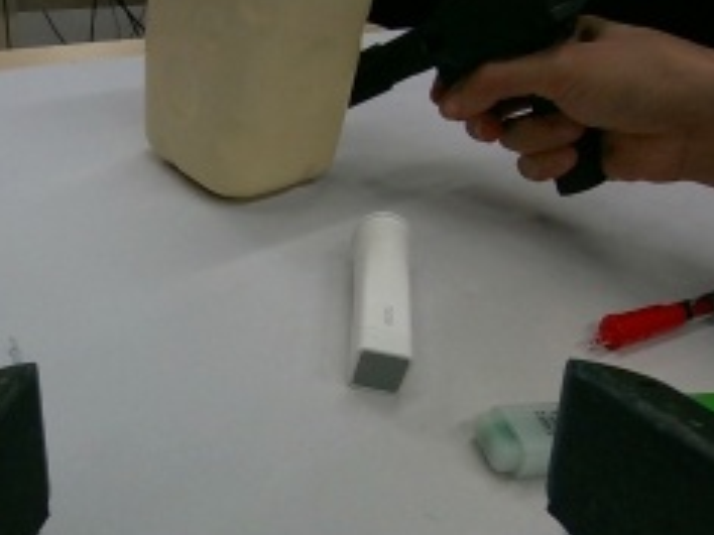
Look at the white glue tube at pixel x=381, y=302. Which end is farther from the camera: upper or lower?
The upper end
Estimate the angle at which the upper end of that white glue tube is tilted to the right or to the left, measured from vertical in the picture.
0 degrees
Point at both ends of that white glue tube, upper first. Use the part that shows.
x=381, y=213 and x=382, y=391
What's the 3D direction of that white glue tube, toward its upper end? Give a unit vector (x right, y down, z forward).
[0.02, -0.58, 0.81]
